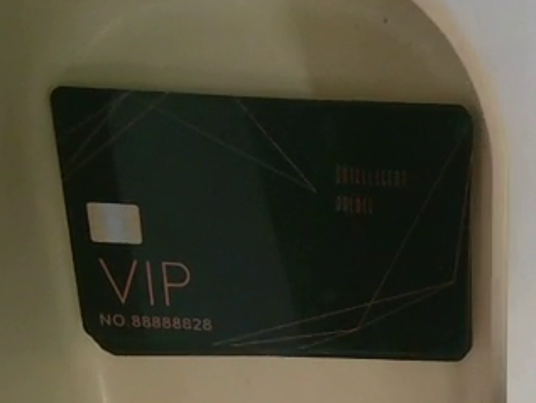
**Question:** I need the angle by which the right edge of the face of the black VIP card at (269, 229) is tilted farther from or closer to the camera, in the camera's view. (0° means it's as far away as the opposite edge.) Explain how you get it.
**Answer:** Normal (right, down, forward): x=-0.29, y=0.16, z=-0.94
Result: 17 degrees closer

